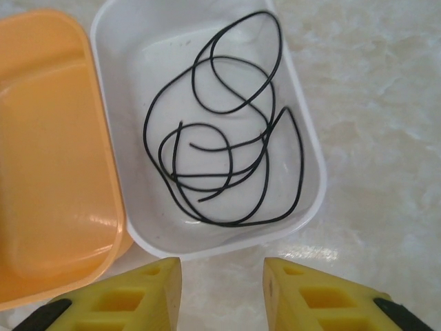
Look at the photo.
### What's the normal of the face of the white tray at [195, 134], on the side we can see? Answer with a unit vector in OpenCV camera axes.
x=-0.05, y=-0.17, z=-0.98

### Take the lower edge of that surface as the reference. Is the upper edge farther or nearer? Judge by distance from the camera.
Farther

